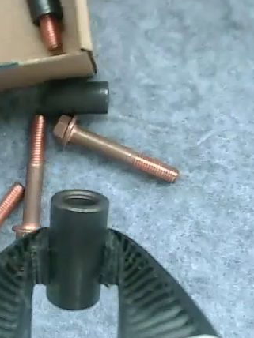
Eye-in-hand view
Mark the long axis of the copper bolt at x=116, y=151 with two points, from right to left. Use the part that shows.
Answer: x=178, y=178 and x=54, y=124
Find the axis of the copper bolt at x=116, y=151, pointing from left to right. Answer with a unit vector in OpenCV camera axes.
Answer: (0.91, 0.40, 0.11)
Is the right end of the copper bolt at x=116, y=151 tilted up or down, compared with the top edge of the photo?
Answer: Down.
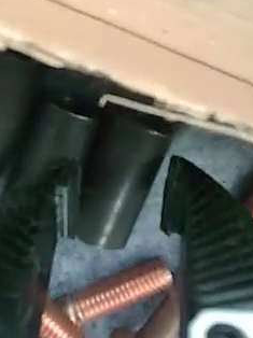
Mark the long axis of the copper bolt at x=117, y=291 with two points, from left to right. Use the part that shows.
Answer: x=63, y=315 and x=169, y=268
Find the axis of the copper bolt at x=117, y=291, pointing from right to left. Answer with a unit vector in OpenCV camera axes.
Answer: (-0.92, 0.39, -0.02)
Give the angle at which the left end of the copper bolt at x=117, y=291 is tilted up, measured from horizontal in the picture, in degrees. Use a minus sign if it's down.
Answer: -24
